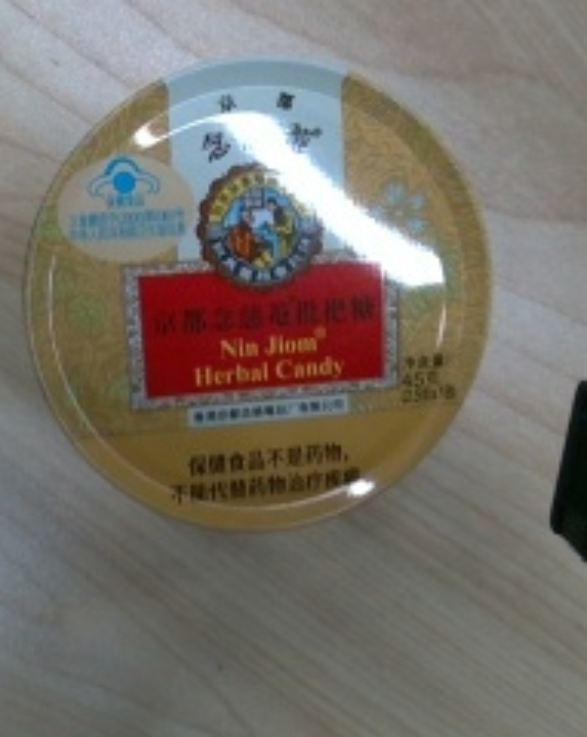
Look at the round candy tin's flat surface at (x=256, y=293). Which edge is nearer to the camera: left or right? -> the left edge
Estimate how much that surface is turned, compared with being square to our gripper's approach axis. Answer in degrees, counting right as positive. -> 6
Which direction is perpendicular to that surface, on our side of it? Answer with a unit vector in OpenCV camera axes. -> x=0.27, y=0.17, z=-0.95
